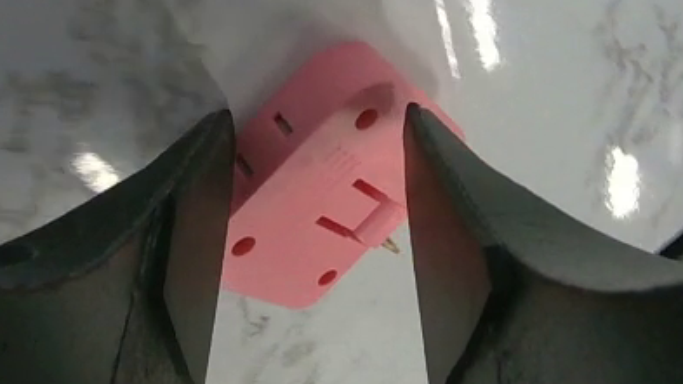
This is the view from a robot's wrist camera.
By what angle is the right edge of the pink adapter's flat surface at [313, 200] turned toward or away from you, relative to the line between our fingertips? 30 degrees away
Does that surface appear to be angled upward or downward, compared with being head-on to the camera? Down
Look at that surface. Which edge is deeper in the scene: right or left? Right
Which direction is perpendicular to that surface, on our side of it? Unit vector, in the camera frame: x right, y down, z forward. (0.51, 0.65, -0.56)
